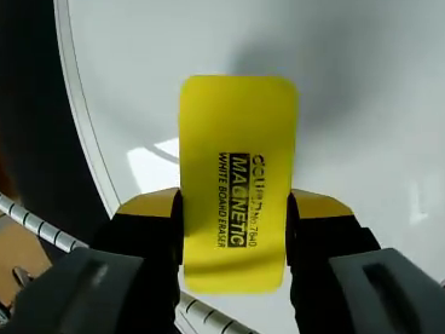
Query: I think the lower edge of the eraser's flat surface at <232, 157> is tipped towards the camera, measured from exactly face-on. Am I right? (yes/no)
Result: No
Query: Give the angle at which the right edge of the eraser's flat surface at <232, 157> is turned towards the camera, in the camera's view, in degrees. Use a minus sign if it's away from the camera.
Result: -7
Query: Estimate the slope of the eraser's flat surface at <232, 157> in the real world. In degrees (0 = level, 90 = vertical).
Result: 8°
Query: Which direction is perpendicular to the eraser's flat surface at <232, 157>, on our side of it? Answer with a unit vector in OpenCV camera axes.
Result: x=0.07, y=0.21, z=-0.97
